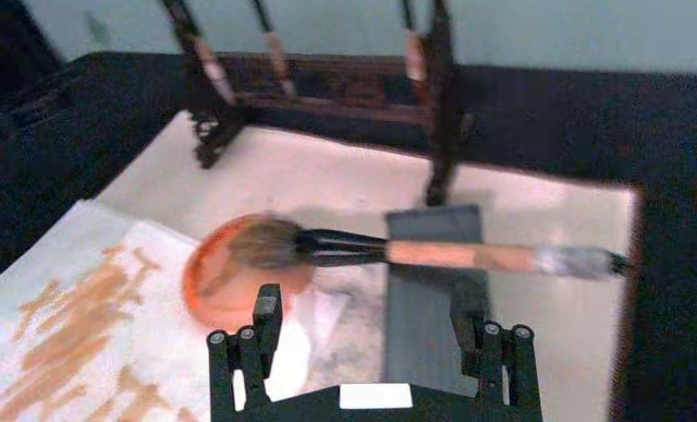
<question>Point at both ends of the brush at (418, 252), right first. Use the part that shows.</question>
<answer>(627, 265) and (236, 240)</answer>
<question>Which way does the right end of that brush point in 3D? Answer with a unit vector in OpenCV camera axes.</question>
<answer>[0.79, 0.00, -0.61]</answer>
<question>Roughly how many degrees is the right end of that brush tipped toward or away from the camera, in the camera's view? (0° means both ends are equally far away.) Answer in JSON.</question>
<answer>{"direction": "toward", "degrees": 34}</answer>
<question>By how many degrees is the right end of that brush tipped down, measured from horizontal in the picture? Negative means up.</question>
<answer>4</answer>
